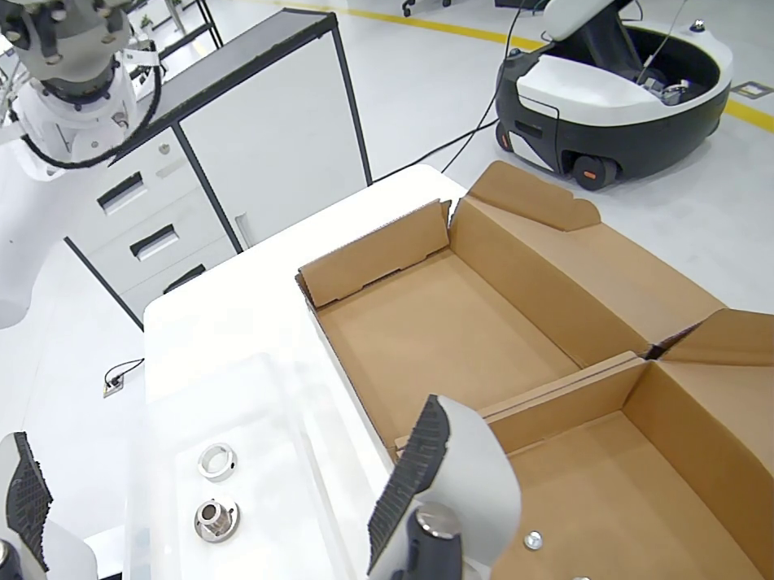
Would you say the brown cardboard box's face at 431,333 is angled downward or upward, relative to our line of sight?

up

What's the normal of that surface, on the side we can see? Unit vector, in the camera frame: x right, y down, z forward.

x=-0.17, y=-0.74, z=-0.65

